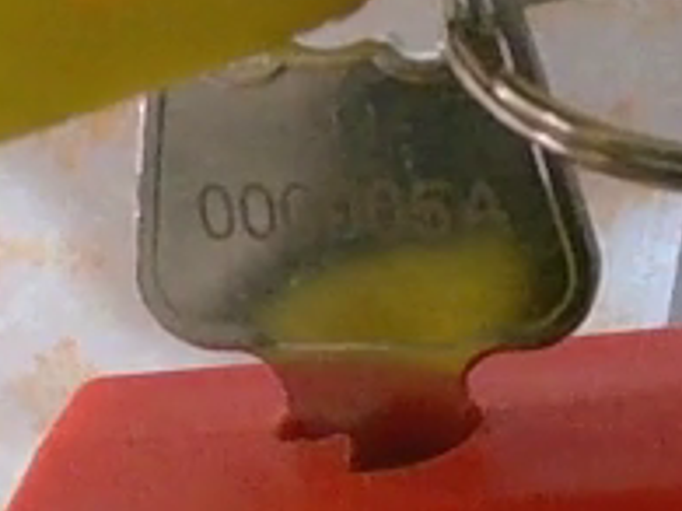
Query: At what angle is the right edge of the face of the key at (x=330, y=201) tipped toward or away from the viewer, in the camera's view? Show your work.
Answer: Normal (right, down, forward): (-0.14, 0.10, -0.98)
Result: 8 degrees toward
